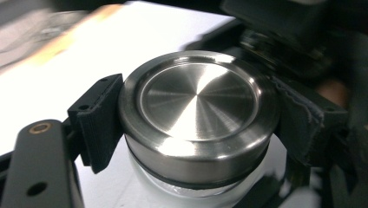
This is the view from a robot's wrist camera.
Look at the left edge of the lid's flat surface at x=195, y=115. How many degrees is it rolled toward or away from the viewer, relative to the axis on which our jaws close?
0°

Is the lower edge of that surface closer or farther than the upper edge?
Closer

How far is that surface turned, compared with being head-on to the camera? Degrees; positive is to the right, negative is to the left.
3

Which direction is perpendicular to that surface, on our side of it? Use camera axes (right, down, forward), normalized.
(-0.01, -0.66, -0.75)

